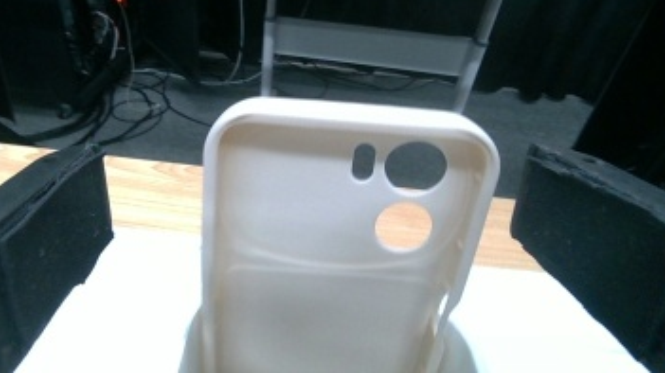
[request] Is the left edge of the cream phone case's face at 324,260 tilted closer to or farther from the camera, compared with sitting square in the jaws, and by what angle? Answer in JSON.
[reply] {"direction": "farther", "degrees": 3}
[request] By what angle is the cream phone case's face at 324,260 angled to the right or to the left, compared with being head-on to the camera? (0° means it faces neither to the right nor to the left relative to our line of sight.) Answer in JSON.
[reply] {"direction": "right", "degrees": 4}
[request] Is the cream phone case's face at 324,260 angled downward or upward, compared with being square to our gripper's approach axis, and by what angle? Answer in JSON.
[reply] {"direction": "down", "degrees": 4}
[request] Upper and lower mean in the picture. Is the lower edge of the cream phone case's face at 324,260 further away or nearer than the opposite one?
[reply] Further away.
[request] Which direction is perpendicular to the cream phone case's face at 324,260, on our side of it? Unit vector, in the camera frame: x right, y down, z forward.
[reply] x=0.08, y=0.47, z=-0.88
